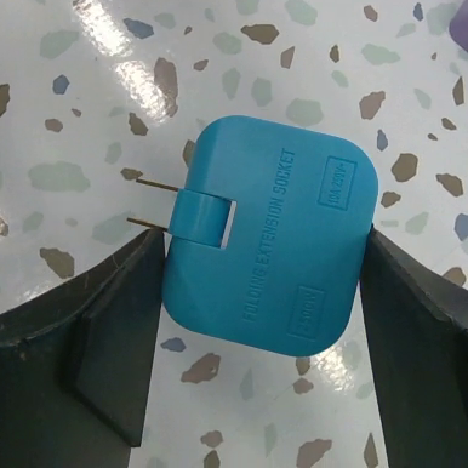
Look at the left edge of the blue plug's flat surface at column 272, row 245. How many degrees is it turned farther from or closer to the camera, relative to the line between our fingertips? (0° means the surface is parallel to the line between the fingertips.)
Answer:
1 degree closer to the camera
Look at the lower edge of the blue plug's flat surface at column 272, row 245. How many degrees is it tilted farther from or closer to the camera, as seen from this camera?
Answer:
2 degrees farther from the camera
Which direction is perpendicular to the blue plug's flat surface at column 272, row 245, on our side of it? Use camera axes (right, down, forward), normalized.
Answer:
[-0.06, 0.01, -1.00]
